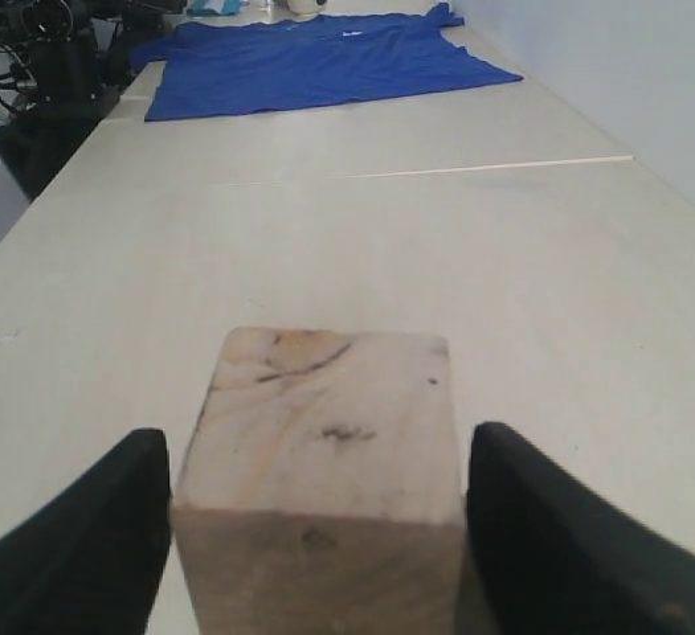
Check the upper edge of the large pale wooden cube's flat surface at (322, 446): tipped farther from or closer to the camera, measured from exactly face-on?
Farther from the camera.
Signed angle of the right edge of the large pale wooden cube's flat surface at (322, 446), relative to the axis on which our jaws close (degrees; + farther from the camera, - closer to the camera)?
-6
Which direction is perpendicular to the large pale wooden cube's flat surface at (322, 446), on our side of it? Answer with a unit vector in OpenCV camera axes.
(-0.04, -0.81, -0.59)
